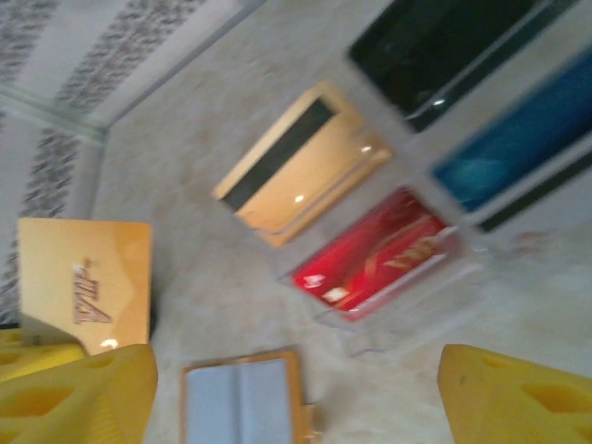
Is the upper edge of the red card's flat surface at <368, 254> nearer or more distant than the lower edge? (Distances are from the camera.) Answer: nearer
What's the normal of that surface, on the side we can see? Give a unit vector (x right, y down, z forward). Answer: x=-0.05, y=0.57, z=-0.82
